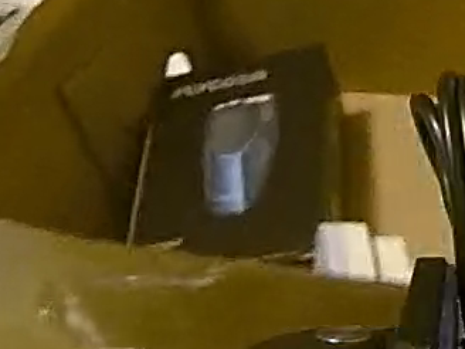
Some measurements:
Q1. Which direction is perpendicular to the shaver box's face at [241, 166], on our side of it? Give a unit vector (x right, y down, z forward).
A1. (-0.31, -0.71, -0.63)

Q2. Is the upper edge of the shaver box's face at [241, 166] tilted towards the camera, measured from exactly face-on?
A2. no

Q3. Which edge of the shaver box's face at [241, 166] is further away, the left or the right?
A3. left

